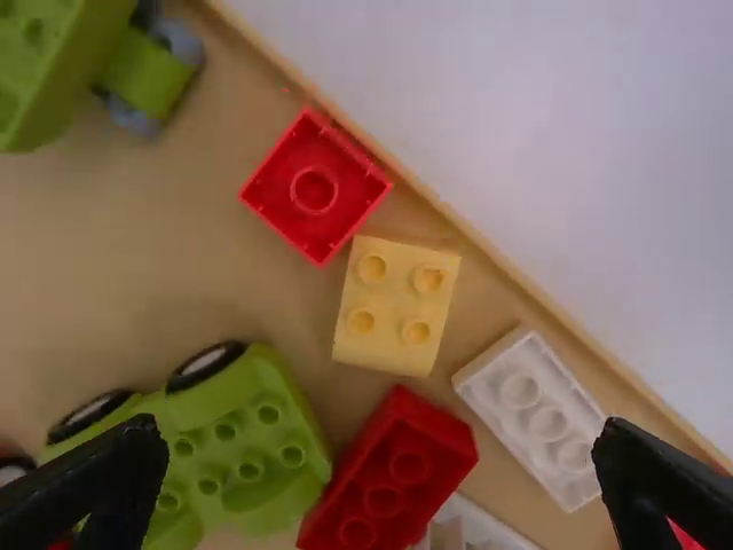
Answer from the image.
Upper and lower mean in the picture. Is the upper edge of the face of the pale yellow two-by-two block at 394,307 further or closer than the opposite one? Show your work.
Normal (right, down, forward): [-0.04, 0.28, -0.96]
Result: closer

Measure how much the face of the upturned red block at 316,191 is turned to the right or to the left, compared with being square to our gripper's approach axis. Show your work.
Normal (right, down, forward): [-0.06, 0.25, -0.97]
Fingers: [0.02, -0.43, 0.90]
Result: to the left by 2°

